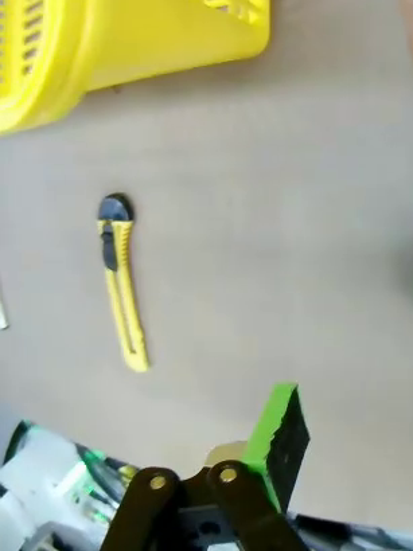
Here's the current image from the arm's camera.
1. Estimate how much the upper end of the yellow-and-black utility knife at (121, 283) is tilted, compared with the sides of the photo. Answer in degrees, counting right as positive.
-9
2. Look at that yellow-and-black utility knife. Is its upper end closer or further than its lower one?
Closer
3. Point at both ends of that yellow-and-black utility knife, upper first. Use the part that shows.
(110, 194) and (138, 372)
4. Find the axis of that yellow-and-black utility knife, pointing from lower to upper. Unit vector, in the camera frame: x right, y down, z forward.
x=-0.09, y=-0.93, z=-0.35
